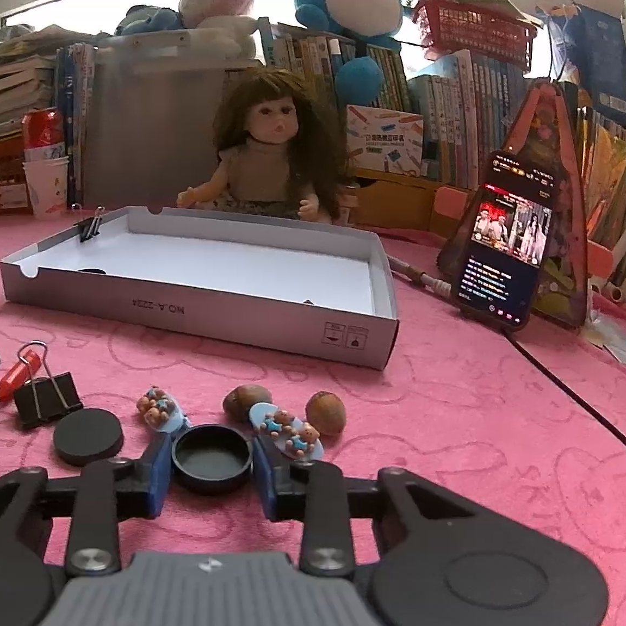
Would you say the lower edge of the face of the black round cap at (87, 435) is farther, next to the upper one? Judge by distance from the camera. no
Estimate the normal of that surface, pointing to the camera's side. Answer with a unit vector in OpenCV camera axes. (0.13, -0.89, -0.43)
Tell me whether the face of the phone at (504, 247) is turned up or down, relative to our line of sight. up
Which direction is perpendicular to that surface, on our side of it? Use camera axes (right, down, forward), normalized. (-0.30, -0.16, -0.94)
